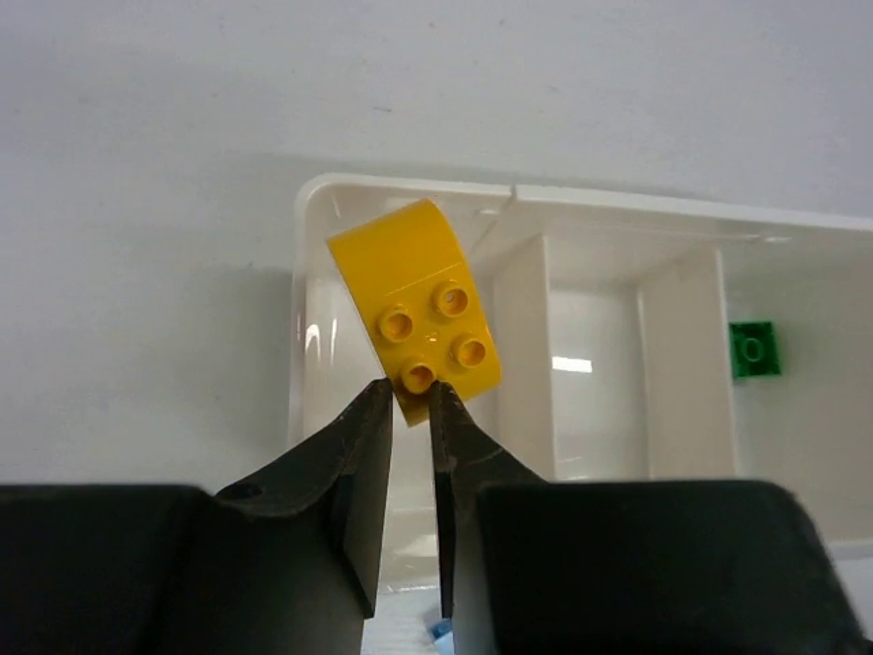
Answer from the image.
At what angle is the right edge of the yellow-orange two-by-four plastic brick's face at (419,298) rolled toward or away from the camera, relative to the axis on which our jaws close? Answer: 7° away
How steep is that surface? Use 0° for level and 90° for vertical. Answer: 14°
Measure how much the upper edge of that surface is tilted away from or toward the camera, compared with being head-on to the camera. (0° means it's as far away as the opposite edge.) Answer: 0°
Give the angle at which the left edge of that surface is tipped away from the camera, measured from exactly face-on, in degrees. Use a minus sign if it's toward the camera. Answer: -5
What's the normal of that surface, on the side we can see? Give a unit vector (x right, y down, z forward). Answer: (0.12, 0.05, -0.99)
